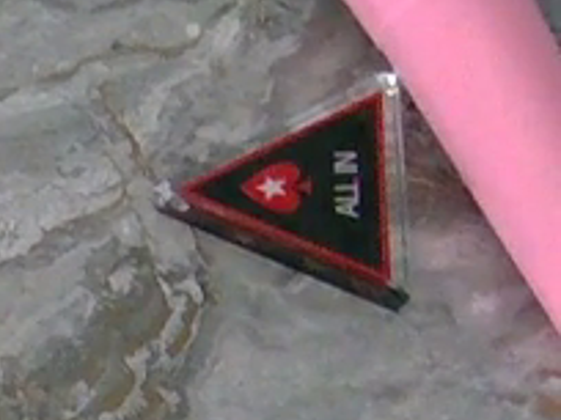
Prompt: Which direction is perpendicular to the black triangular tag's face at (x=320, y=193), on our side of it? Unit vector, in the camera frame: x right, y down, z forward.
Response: (0.19, -0.56, -0.81)

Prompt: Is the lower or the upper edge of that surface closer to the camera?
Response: lower

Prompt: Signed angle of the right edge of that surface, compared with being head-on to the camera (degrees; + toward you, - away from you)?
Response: -15

